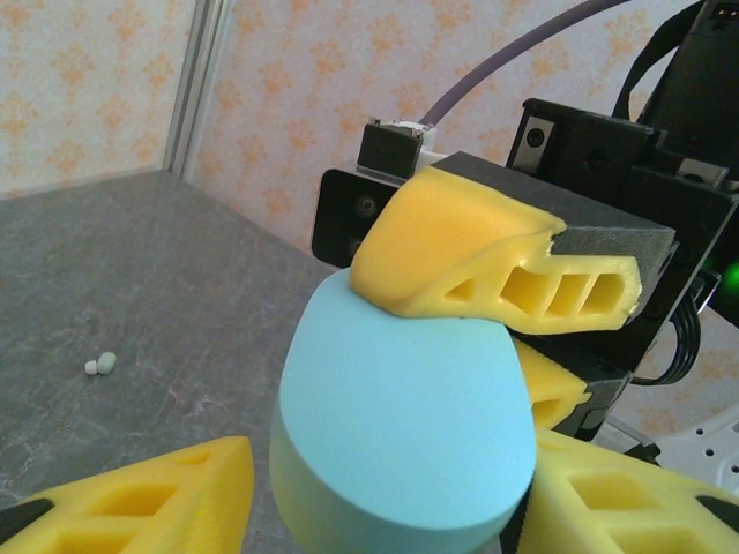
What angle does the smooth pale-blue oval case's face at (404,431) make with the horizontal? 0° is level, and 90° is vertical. 14°
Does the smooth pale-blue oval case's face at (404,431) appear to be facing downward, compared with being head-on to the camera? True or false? False
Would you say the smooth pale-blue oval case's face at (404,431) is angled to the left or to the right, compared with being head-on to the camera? Right
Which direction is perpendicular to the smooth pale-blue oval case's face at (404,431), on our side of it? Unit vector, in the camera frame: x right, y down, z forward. x=0.19, y=-0.78, z=-0.60
